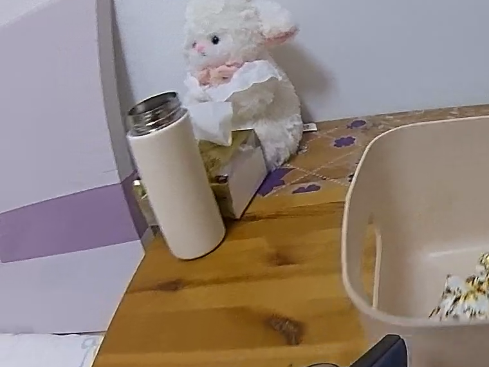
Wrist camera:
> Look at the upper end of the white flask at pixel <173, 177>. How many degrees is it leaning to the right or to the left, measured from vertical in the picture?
19° left.
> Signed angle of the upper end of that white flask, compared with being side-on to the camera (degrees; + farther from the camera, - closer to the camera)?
-23
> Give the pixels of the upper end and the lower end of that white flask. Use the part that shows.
<149, 97> and <203, 255>
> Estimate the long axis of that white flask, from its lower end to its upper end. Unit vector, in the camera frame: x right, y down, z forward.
[-0.28, -0.85, -0.44]
